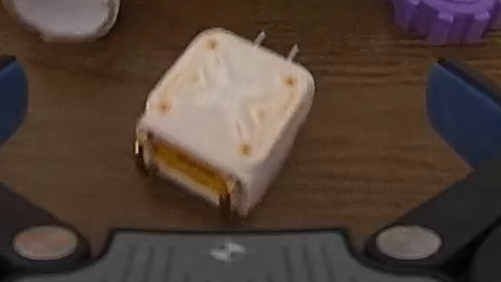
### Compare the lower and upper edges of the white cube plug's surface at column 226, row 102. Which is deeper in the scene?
the upper edge

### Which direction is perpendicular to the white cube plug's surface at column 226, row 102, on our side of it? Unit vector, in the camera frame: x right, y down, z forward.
x=0.04, y=-0.44, z=-0.90

